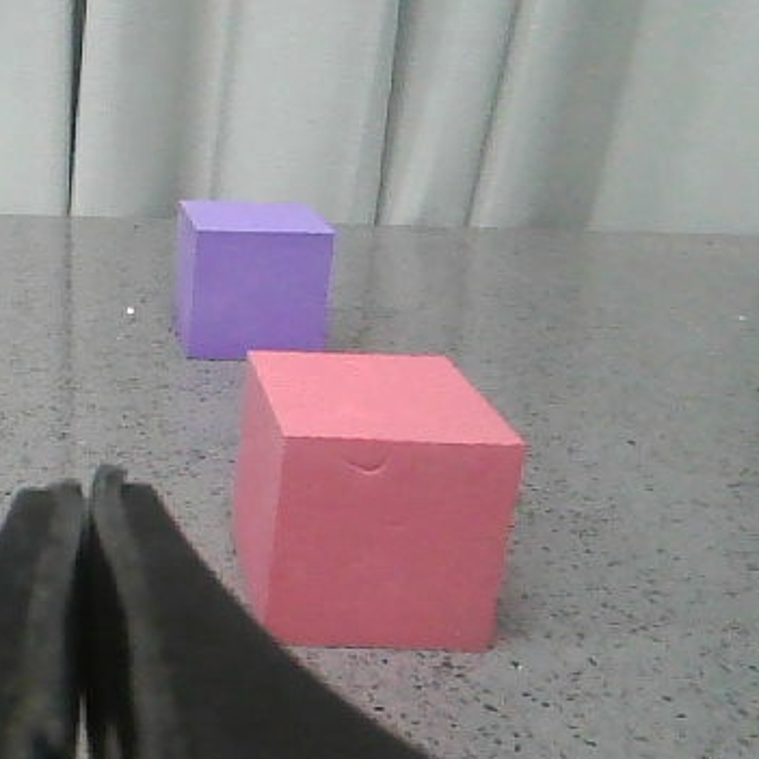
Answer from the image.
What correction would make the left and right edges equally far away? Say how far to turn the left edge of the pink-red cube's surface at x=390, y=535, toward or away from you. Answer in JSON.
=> {"turn": "away", "degrees": 14}
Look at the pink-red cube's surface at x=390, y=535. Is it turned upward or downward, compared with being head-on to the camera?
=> Down.
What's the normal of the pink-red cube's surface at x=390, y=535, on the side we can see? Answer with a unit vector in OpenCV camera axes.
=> [0.21, 0.41, -0.89]
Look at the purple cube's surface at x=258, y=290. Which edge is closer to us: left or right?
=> Left.
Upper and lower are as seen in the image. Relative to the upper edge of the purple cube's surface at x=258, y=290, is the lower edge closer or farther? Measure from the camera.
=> Farther.
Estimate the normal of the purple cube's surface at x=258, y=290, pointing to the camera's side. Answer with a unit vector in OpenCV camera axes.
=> [0.28, 0.38, -0.88]
